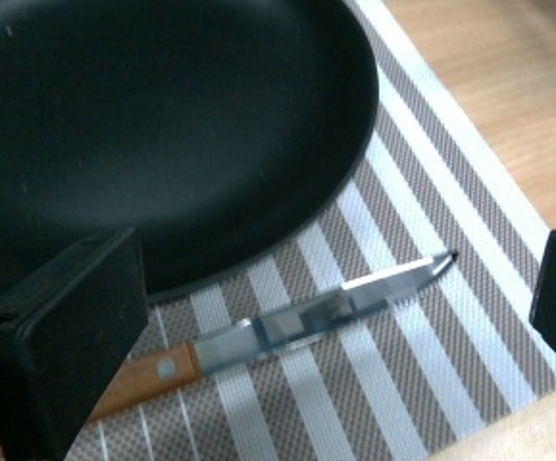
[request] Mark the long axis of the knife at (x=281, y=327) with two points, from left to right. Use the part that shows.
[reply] (x=84, y=401) and (x=457, y=261)
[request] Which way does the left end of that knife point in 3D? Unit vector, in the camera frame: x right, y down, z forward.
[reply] [-0.92, 0.27, -0.27]
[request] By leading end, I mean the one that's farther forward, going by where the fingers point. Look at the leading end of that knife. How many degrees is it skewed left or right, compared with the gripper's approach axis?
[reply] 67 degrees right
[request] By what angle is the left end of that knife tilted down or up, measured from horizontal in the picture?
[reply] 21 degrees down
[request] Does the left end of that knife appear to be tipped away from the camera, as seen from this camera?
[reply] No
